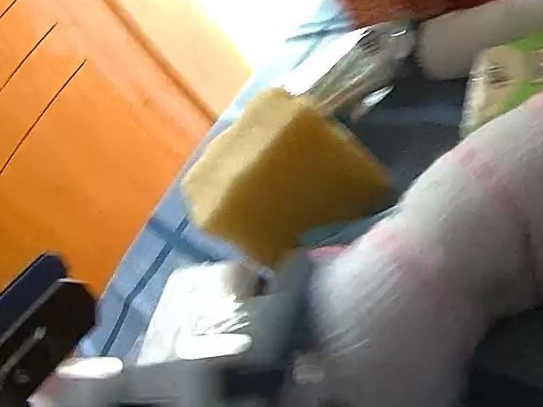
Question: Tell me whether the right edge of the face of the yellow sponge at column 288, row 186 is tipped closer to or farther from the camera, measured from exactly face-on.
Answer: farther

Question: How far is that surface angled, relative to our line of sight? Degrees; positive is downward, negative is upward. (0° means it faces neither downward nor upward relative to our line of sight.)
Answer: 16

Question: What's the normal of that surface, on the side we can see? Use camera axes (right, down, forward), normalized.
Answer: x=0.33, y=0.29, z=-0.90

